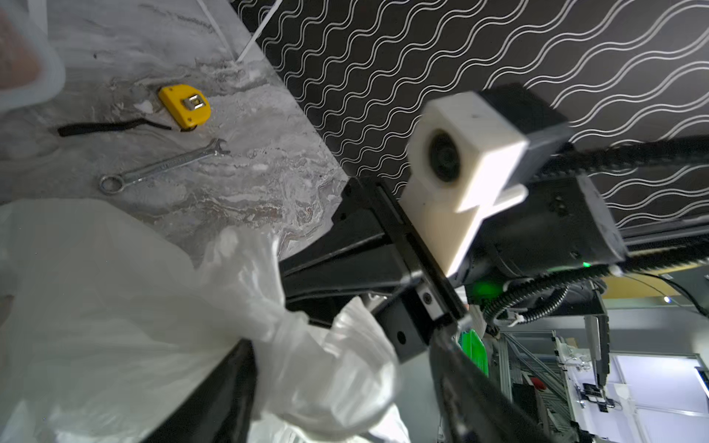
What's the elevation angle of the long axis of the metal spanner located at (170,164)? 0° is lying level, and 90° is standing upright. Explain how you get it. Ends: left (99,188); right (227,143)
Axis, right to left (right, down, forward): [-0.44, 0.50, -0.75]
Up: [0.75, -0.25, -0.61]
Result: 0 degrees.
